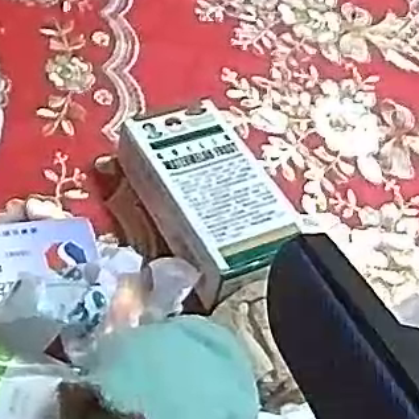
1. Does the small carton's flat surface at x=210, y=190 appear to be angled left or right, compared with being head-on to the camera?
Right
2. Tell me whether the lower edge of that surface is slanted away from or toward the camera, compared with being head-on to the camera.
Toward
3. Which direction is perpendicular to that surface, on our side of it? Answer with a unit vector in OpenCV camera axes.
[0.16, -0.68, -0.71]
